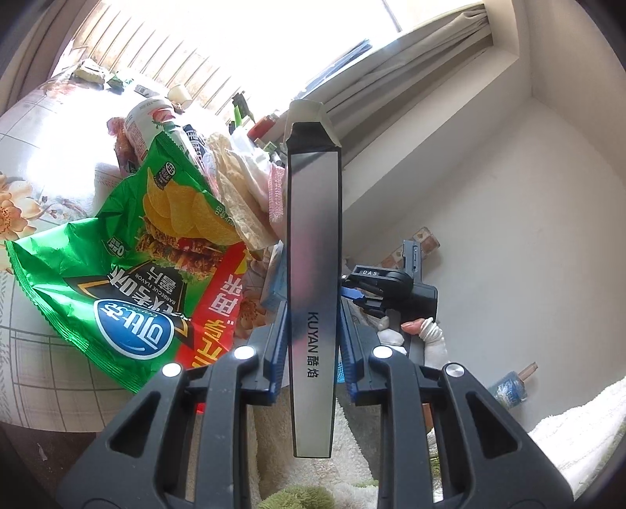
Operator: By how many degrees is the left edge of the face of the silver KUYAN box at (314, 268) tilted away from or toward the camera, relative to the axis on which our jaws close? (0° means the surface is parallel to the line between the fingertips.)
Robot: toward the camera by 1°
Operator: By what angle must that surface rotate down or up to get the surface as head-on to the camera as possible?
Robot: turn it up by 12°
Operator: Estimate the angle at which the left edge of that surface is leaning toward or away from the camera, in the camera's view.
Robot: toward the camera by 1°
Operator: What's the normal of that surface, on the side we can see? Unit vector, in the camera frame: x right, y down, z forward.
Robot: (0.01, 0.14, -0.99)
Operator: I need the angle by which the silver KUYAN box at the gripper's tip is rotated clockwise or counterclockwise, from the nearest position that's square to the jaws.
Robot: 0°
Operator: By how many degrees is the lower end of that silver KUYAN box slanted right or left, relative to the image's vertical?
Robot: 0°
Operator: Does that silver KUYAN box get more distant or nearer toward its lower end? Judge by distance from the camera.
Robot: more distant
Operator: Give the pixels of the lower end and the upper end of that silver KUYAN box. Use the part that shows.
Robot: (314, 458) and (314, 100)
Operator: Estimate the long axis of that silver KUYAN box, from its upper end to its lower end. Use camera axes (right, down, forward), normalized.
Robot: (0.00, 0.99, 0.14)
